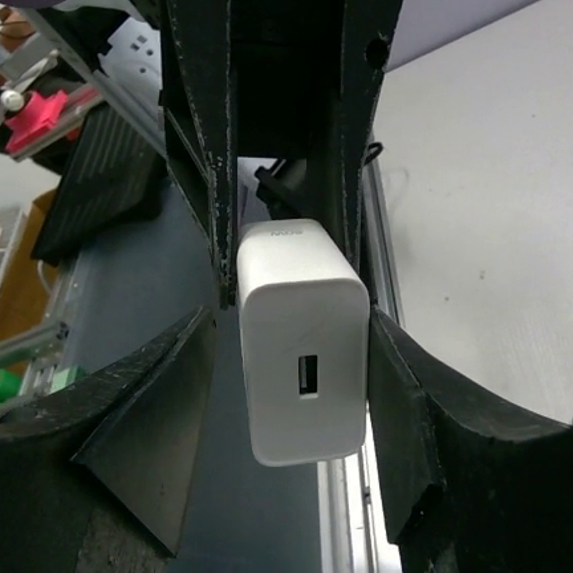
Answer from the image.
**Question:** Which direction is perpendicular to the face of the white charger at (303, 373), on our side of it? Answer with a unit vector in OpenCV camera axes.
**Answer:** (0.08, 0.38, -0.92)

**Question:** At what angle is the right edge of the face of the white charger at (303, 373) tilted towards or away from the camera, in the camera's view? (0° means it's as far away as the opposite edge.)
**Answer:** 7 deg away

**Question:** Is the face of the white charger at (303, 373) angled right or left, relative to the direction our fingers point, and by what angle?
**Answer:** 8 deg right

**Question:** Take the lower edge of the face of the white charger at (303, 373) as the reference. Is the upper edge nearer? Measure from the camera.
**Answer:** yep

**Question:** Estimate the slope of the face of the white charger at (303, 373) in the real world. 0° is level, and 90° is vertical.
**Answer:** 67 deg

